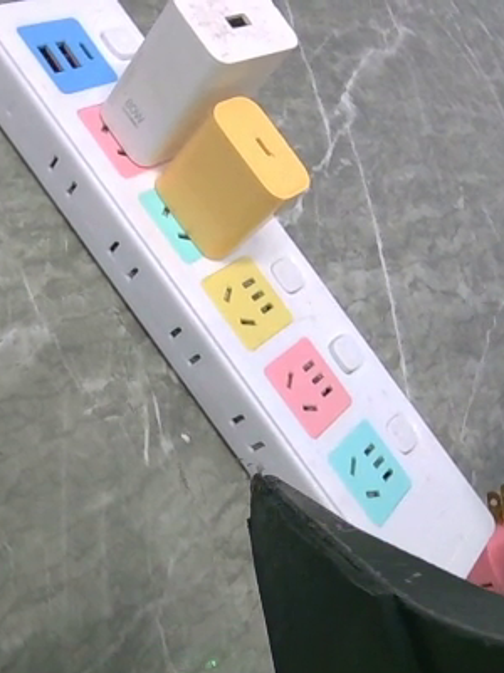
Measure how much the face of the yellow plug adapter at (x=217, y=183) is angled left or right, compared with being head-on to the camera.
left by 36°
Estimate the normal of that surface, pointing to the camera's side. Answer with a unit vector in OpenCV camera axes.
(-0.53, 0.40, -0.75)
